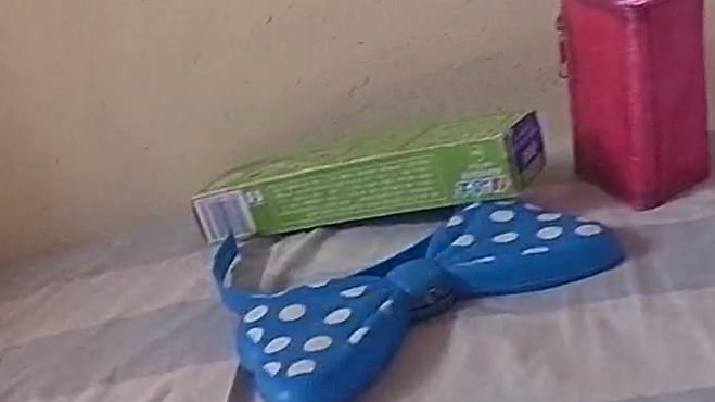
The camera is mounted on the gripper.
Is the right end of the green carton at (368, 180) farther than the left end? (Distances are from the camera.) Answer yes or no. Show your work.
Ends: right (545, 151); left (194, 217)
Axis, left to right (right, down, forward): x=0.82, y=-0.12, z=-0.56
Result: No

